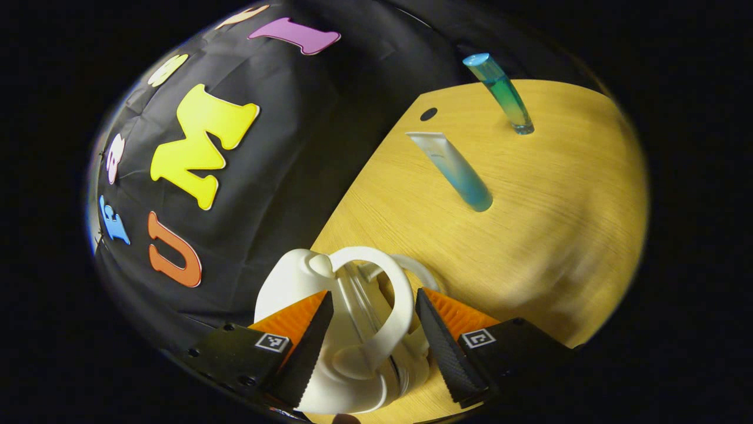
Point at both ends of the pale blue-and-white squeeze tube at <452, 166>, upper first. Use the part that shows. <414, 126> and <486, 209>
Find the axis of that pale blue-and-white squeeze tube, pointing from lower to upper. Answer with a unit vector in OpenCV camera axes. [-0.72, -0.49, -0.49]
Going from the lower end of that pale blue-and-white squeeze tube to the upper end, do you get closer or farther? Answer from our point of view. Closer.
